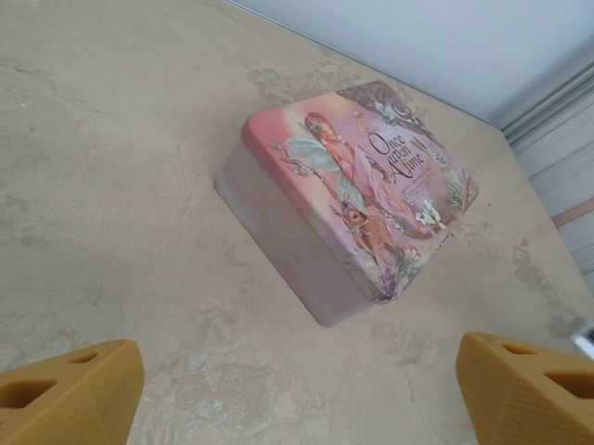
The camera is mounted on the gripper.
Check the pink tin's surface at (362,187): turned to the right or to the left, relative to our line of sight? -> to the right
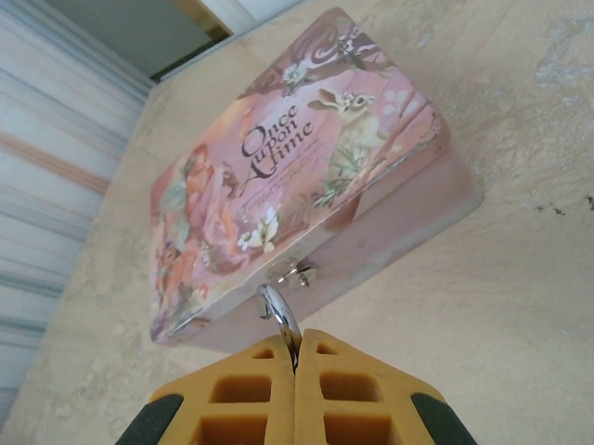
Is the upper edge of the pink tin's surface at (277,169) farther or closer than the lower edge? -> farther
